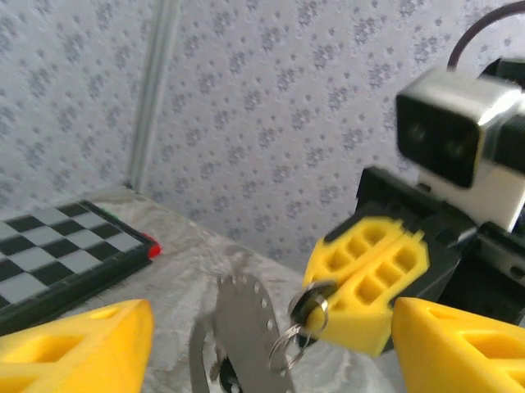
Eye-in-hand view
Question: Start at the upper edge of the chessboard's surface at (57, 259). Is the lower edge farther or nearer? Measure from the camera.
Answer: Nearer

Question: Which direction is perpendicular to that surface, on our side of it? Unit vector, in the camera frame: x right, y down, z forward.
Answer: [0.31, -0.88, -0.37]

